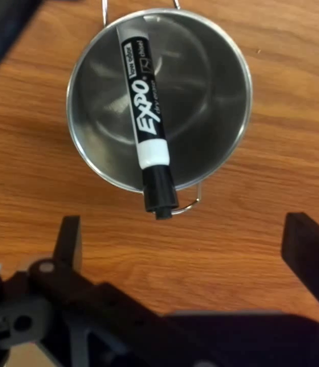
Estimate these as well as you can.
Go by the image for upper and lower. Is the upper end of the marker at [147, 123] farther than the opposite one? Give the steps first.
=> Ends: upper [129, 19]; lower [164, 218]
Axis, lower to upper (right, down, forward): [-0.17, -0.97, 0.20]
Result: Yep
